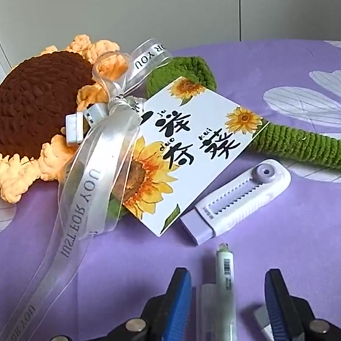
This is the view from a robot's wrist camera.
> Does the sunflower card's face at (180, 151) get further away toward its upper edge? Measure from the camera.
Yes
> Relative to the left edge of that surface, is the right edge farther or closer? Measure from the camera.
Closer
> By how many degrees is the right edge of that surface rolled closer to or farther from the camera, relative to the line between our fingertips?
Farther by 1°
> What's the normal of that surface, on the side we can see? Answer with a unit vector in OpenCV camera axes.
x=-0.17, y=-0.53, z=-0.83
